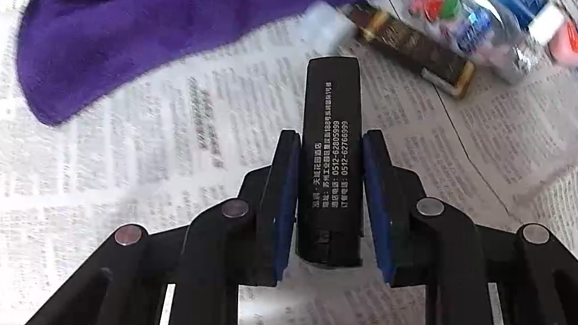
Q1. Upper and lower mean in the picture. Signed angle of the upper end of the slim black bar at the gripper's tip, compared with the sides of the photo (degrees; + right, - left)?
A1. 0

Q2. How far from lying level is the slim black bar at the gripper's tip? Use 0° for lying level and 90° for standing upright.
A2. 0°

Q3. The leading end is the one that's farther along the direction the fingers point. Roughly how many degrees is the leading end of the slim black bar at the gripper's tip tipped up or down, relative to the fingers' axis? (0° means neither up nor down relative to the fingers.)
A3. 41° up

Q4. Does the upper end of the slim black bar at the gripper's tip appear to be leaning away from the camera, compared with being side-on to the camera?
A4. yes

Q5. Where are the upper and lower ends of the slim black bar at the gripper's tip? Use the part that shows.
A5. (330,56) and (329,268)

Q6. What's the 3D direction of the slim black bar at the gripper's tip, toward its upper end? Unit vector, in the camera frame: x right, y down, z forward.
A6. (0.05, -0.96, 0.26)

